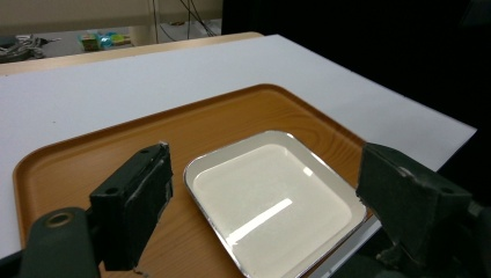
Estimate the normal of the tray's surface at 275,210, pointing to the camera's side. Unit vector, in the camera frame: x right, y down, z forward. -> [0.12, -0.75, -0.65]
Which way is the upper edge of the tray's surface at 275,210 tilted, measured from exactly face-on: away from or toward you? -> Away
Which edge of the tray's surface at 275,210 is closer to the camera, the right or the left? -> Left
